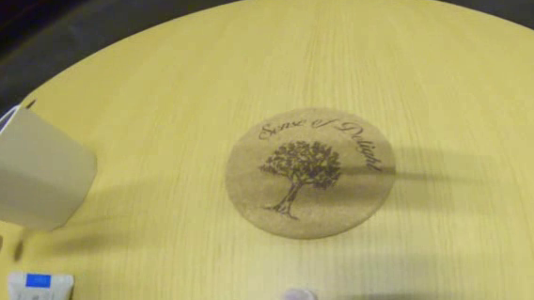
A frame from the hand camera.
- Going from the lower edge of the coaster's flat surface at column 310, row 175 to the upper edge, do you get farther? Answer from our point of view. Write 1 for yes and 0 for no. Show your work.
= Normal (right, down, forward): x=-0.22, y=-0.58, z=-0.78
Result: 1
